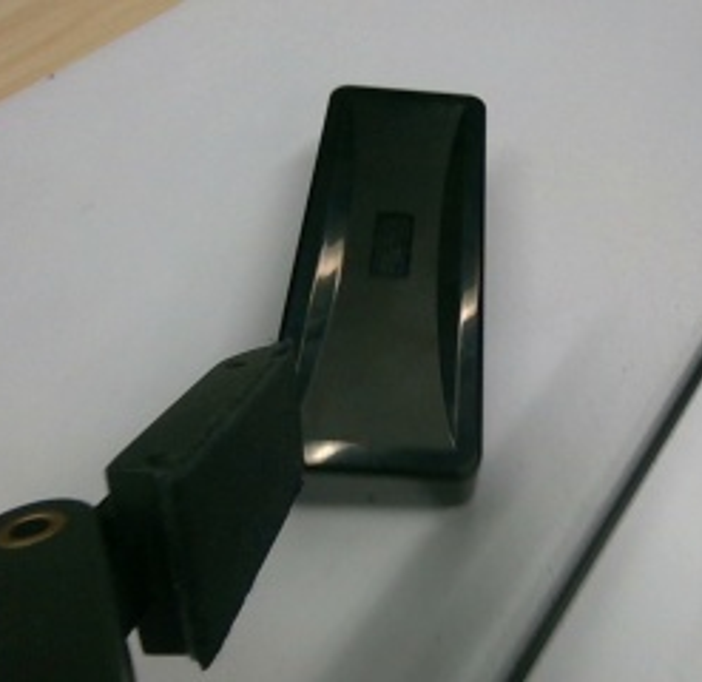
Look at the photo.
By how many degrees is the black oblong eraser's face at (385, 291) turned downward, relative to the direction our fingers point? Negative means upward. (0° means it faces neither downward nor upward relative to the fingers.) -44
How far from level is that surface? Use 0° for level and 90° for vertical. 3 degrees
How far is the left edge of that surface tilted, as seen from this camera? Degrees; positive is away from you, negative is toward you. 3
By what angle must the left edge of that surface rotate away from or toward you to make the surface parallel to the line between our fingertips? turn it away from me by 5 degrees
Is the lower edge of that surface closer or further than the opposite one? closer
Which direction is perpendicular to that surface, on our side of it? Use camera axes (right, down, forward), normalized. (-0.10, -0.45, -0.89)
